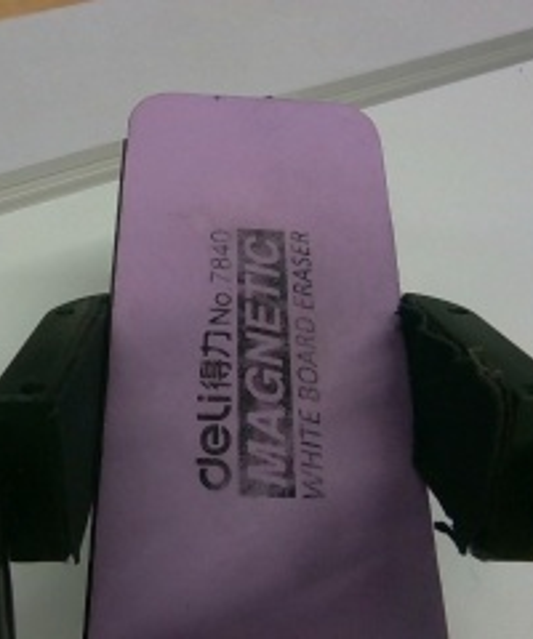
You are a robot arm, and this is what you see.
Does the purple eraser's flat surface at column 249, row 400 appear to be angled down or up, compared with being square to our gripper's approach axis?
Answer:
up
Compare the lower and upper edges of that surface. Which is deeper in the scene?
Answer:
upper
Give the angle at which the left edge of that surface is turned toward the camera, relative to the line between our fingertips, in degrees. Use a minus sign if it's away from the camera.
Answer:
4
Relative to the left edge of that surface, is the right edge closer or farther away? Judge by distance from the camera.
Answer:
farther away
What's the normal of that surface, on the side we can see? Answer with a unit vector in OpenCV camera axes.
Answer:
x=0.18, y=-0.36, z=-0.91
